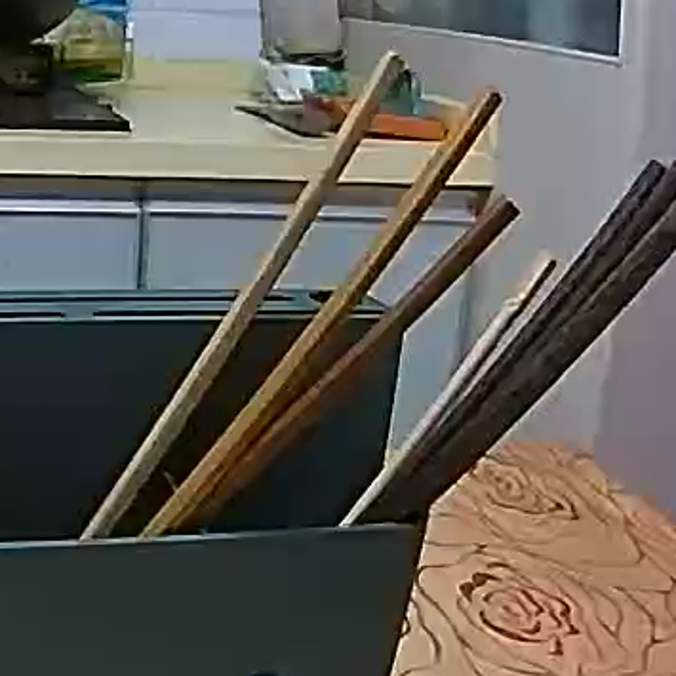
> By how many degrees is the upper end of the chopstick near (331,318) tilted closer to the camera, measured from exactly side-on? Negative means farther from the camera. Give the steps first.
Ends: upper (493,88); lower (154,540)
Axis, lower to upper (right, down, forward): x=0.62, y=-0.78, z=-0.03
Result: 1
